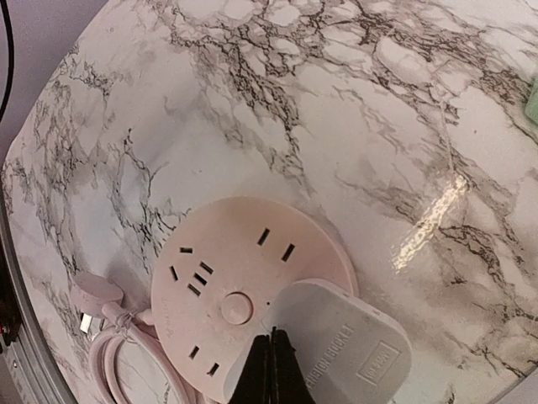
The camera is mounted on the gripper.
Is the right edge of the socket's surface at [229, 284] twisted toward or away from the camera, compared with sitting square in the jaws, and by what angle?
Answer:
21° toward.
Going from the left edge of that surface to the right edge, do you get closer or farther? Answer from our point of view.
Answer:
Closer.
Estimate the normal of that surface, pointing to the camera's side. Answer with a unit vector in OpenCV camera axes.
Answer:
(-0.34, -0.19, -0.92)
